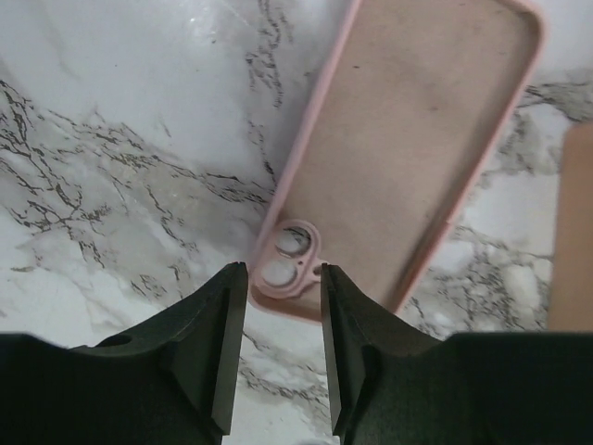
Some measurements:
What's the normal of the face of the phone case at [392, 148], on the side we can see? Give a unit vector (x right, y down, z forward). (0.09, 0.38, -0.92)
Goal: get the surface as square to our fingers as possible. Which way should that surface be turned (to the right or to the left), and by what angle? Turn it 6 degrees to the left.
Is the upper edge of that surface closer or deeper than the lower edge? Closer.
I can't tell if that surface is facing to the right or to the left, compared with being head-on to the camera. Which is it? To the right.
